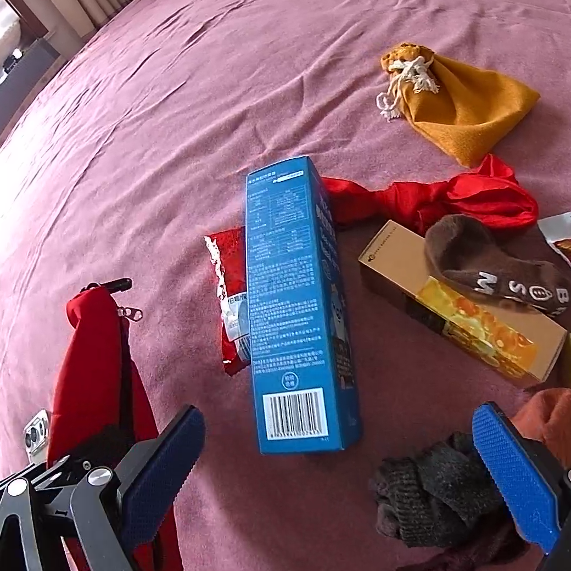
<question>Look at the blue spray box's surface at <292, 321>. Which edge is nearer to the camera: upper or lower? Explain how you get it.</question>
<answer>Normal (right, down, forward): [-0.36, -0.35, -0.87]
Result: the lower edge</answer>
